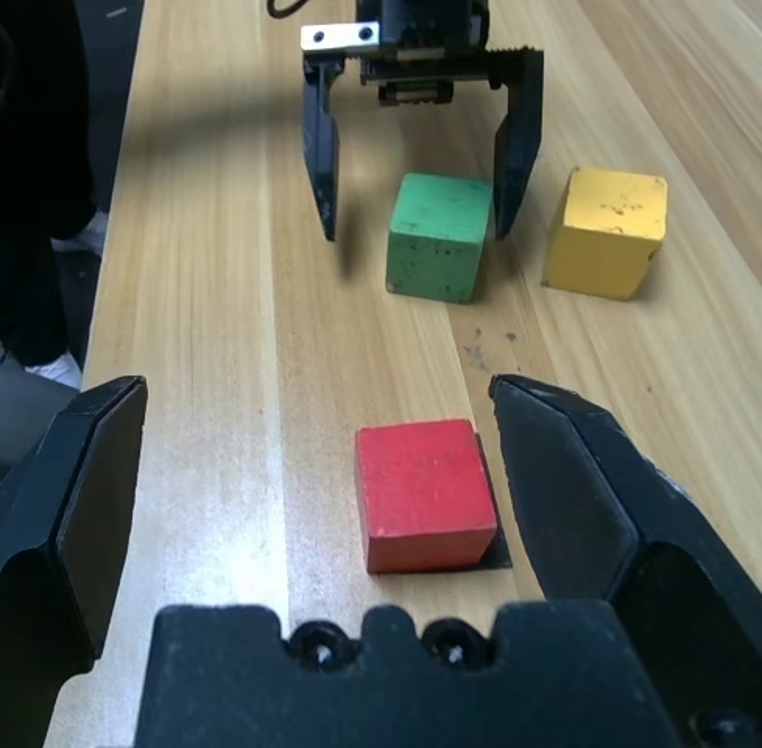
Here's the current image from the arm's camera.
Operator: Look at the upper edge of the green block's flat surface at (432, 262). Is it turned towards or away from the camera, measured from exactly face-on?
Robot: Towards the camera
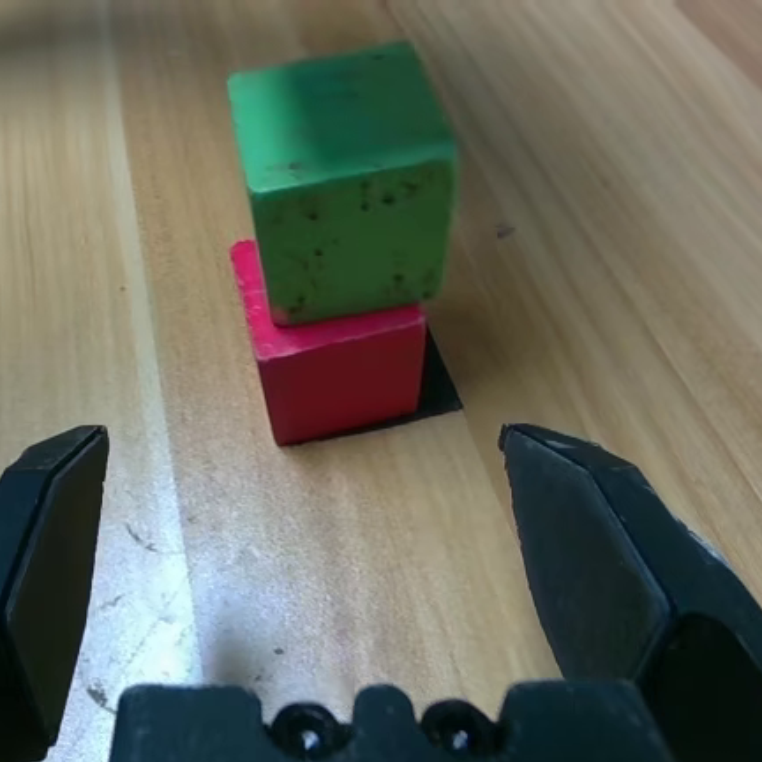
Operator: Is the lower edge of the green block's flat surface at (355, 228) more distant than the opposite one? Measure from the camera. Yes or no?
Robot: Yes
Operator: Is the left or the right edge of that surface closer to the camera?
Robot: The left edge
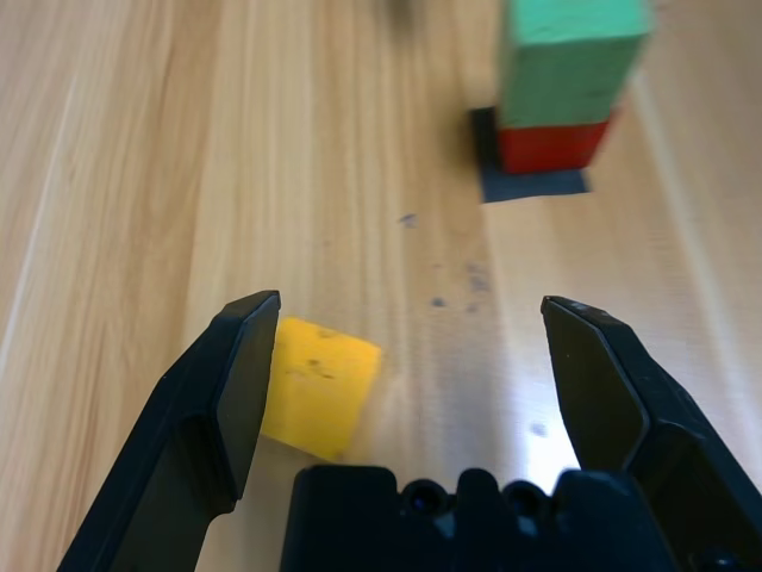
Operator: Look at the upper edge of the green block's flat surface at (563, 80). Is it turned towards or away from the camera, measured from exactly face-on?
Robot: Towards the camera
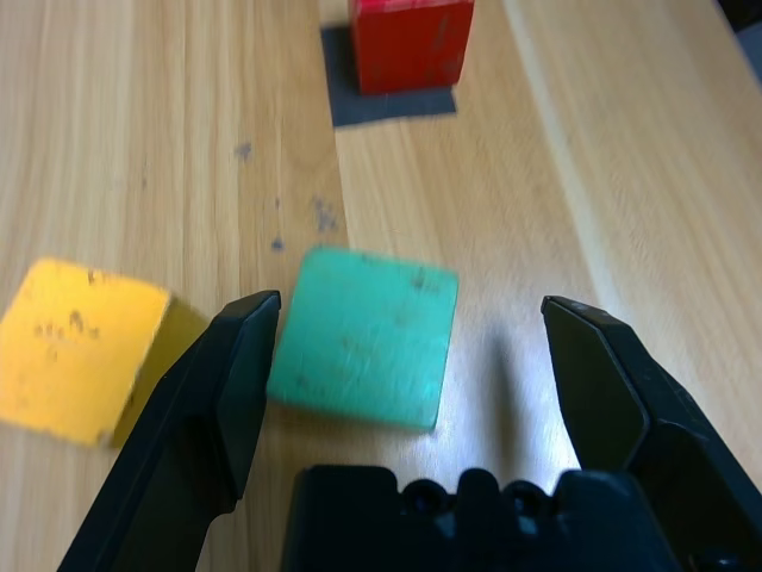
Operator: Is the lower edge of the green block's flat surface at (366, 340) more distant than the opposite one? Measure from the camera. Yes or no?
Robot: No
